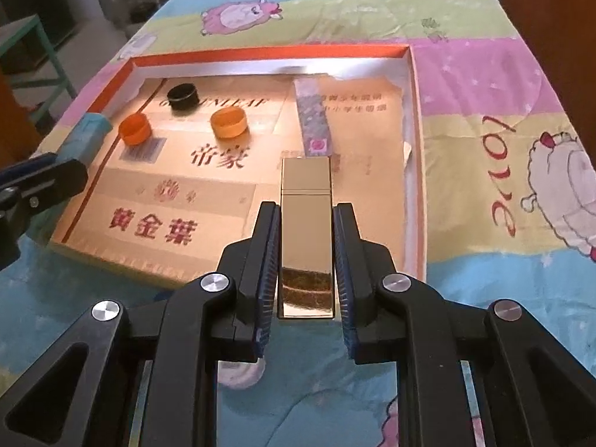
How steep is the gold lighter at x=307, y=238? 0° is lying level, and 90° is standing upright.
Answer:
8 deg
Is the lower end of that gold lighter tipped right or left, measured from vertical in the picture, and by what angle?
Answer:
0 deg
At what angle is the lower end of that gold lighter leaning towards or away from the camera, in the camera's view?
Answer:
Towards the camera by 22 deg
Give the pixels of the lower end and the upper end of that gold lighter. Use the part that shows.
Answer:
x=307, y=318 and x=306, y=157
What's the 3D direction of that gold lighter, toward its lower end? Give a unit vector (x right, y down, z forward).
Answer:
(-0.01, 0.92, -0.39)
